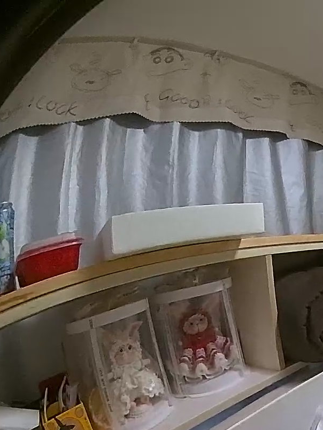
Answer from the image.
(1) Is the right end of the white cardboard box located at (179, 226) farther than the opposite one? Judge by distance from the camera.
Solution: Yes.
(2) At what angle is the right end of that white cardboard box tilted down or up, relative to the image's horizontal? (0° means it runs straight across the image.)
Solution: 8 deg up.
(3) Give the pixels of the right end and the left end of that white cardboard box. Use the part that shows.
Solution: (264, 219) and (97, 242)
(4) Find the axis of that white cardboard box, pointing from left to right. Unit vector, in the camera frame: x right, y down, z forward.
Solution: [0.94, -0.05, 0.33]
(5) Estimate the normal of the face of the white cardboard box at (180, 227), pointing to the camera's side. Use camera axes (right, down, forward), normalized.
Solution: [0.32, -0.02, -0.95]
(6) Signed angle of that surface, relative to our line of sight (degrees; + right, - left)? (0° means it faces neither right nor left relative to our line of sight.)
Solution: 22
